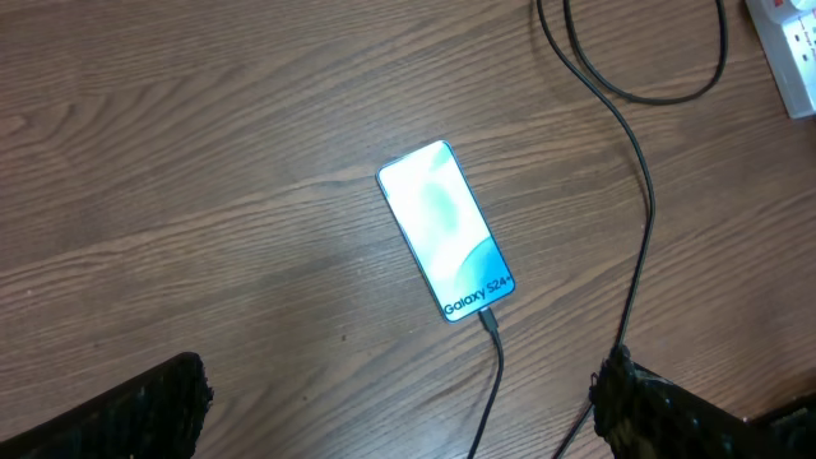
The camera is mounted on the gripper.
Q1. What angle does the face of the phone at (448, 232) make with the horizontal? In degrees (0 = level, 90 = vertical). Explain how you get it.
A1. Normal (right, down, forward): x=0.12, y=-0.06, z=-0.99
Up: x=0.14, y=-0.07, z=-0.99
Result: 2°

